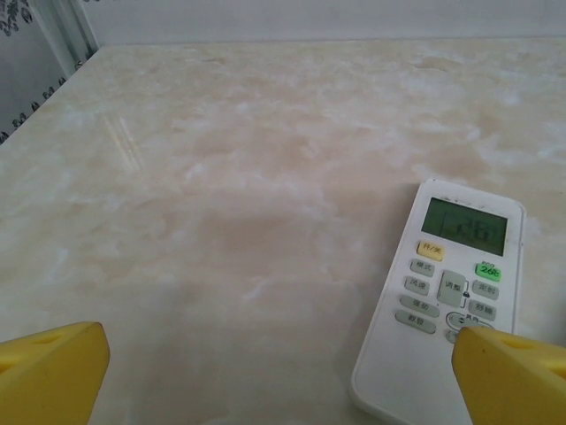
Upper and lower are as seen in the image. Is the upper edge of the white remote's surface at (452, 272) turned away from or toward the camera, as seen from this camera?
away
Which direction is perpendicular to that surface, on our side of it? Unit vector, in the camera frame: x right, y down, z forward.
x=-0.04, y=-0.67, z=-0.74
